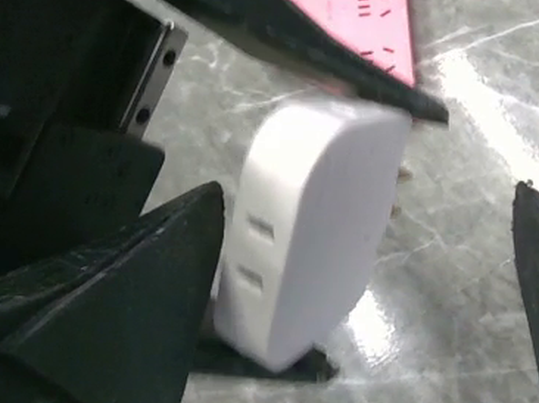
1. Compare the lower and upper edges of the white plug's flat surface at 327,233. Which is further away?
Lower.
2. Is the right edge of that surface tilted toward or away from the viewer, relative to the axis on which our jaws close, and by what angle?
56° away.
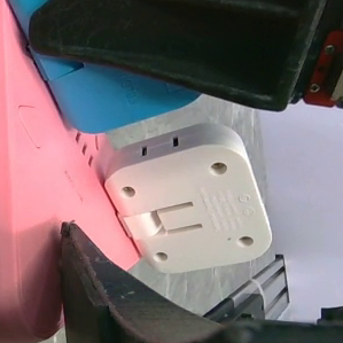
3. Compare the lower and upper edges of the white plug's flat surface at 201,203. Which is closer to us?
Upper.
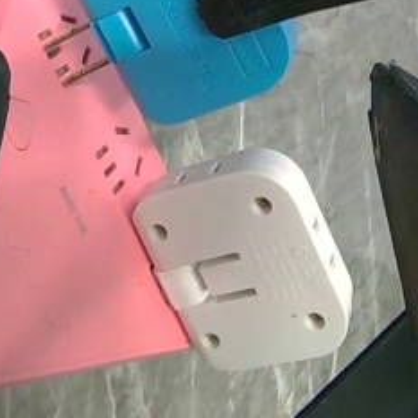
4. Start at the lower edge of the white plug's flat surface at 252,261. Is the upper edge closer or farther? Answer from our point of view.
Closer.
